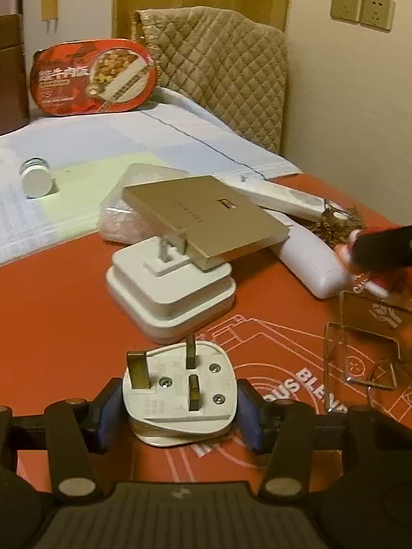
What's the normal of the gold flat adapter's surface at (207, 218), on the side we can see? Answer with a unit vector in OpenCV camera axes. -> x=0.28, y=-0.75, z=-0.60
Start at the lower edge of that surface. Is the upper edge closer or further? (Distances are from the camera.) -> Further.
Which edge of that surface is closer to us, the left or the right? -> Left.
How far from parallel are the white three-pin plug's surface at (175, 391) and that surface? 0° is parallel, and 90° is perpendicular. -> 18 deg.
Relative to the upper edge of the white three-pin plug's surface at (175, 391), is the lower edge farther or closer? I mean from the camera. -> Closer.
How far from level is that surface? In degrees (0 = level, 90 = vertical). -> 9 deg.
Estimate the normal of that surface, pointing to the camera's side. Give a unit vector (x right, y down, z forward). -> x=0.03, y=-0.66, z=-0.75
